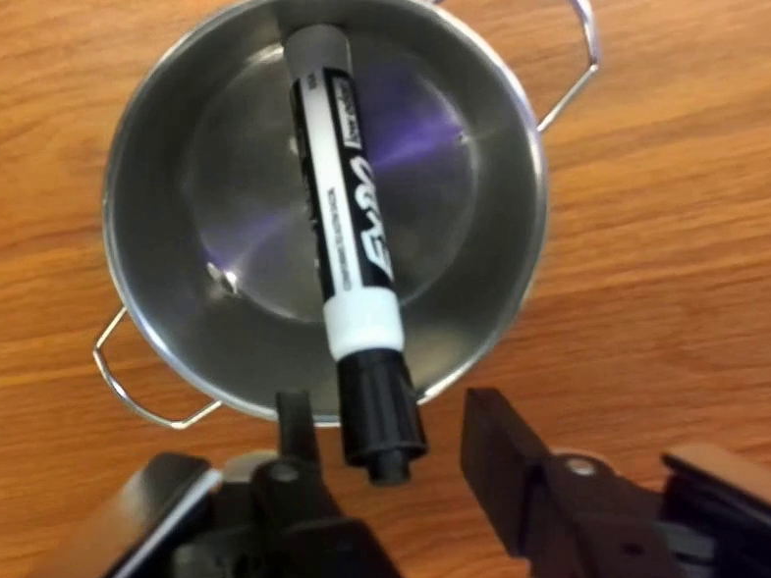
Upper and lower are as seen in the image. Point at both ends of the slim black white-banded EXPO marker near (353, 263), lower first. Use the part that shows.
(394, 483) and (309, 26)
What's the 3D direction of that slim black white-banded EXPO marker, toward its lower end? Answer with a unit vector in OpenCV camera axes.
[0.19, 0.91, -0.36]
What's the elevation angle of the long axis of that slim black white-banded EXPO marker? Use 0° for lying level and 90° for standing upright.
34 degrees.
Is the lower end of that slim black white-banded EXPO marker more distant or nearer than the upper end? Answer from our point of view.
Nearer.
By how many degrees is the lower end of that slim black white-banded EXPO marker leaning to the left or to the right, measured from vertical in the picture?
Right by 11 degrees.
